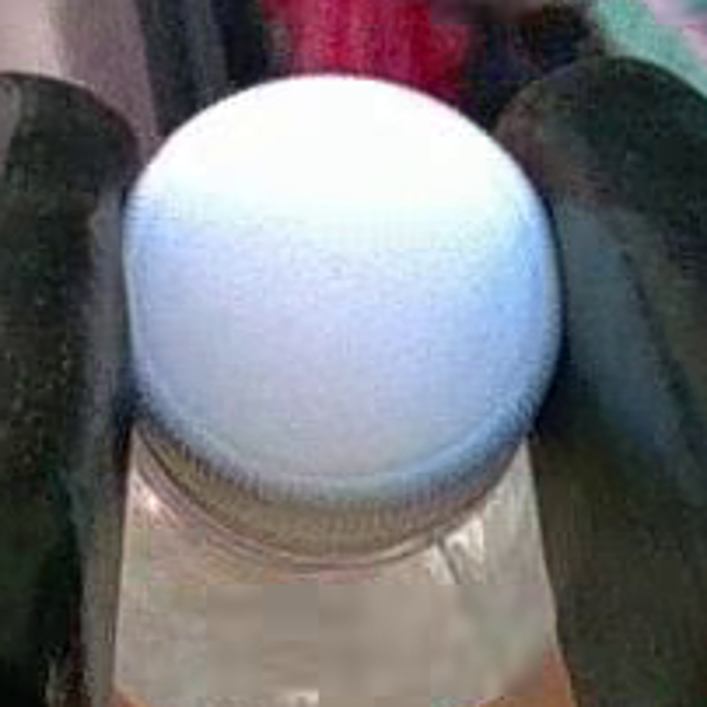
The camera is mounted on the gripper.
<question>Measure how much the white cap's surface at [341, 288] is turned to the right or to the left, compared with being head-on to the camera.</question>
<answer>2 degrees left</answer>
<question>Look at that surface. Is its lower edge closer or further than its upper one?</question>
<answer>closer</answer>
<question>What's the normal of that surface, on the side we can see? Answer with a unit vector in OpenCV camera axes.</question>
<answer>x=-0.02, y=-0.32, z=-0.95</answer>
